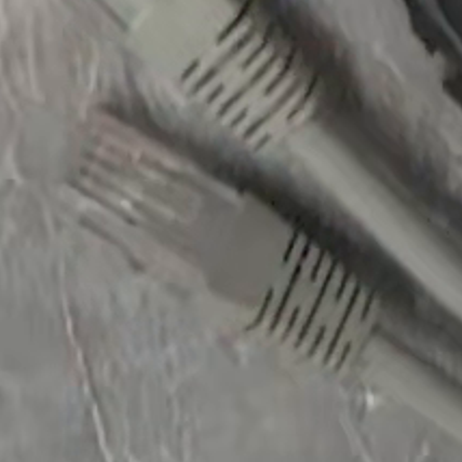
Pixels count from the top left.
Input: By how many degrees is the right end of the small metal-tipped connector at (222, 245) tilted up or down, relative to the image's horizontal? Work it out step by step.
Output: Ends: right (371, 342); left (73, 149)
Result: 33° down
